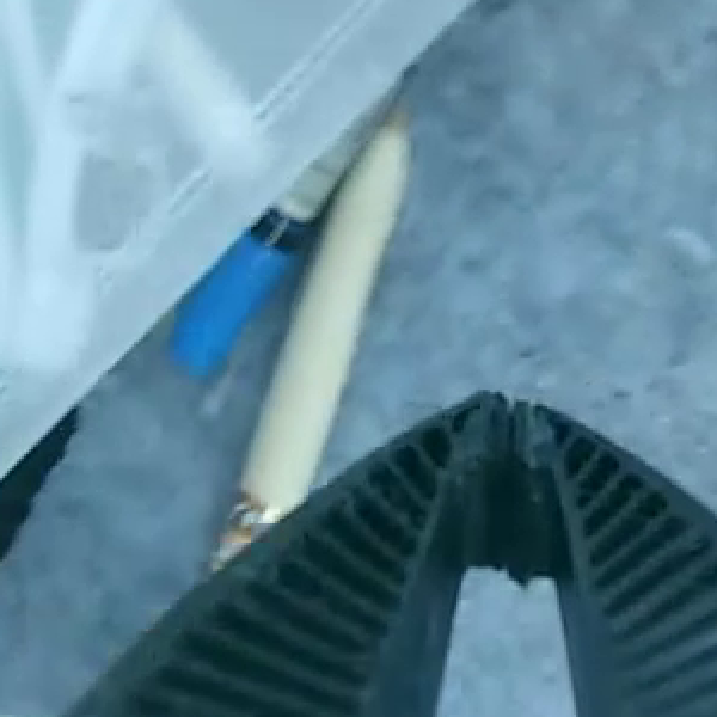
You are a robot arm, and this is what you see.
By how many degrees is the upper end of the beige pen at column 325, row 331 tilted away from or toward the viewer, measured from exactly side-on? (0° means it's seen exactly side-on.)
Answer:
4 degrees toward the viewer
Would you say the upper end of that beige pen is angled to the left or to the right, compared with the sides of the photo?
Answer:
To the right
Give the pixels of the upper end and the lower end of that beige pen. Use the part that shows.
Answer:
column 401, row 109 and column 243, row 571
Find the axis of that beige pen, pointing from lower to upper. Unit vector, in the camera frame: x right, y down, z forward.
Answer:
x=0.30, y=-0.95, z=-0.09
